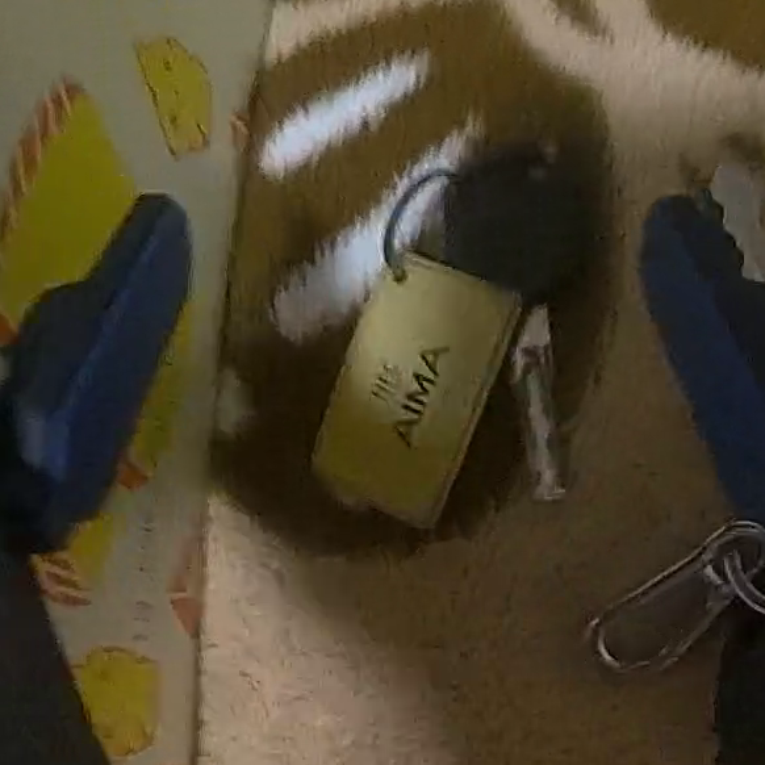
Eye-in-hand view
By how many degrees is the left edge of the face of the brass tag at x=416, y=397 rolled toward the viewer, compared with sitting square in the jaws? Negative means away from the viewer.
-22
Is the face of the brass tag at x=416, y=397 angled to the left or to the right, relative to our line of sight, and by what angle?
22° to the left.
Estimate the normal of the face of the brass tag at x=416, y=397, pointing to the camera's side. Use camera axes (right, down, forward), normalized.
[-0.41, -0.03, -0.91]
